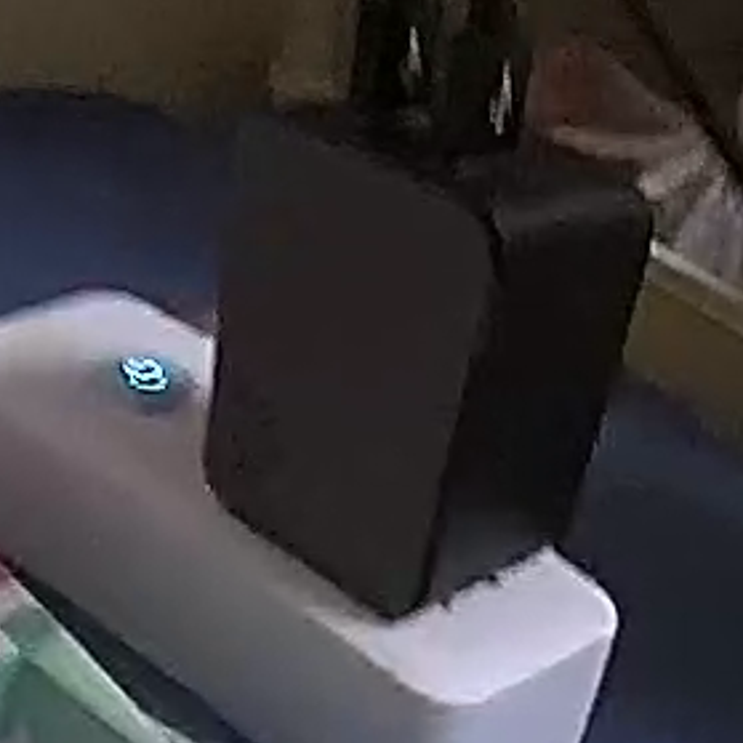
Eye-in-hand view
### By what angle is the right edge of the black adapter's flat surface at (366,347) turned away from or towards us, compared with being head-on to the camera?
Towards us by 39 degrees

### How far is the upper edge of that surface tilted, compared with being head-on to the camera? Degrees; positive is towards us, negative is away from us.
18

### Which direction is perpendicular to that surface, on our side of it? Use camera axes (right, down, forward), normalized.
[-0.61, 0.25, -0.75]

